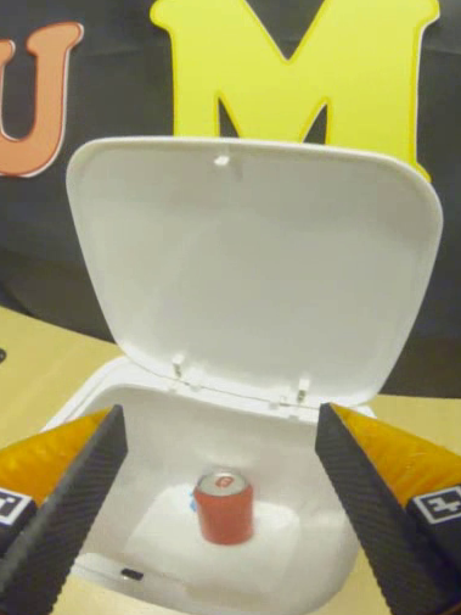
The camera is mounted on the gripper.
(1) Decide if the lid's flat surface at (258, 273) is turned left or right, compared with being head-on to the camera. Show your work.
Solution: Normal (right, down, forward): [-0.31, 0.64, -0.71]
Result: Left.
